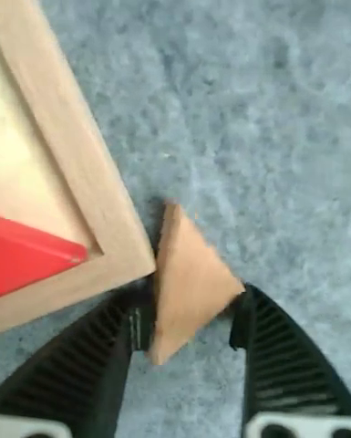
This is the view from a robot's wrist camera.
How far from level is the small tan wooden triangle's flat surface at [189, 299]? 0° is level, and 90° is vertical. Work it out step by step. Normal (right, down, forward): x=0.24, y=0.29, z=-0.92
Up: x=0.02, y=0.36, z=-0.93
Result: 13 degrees.
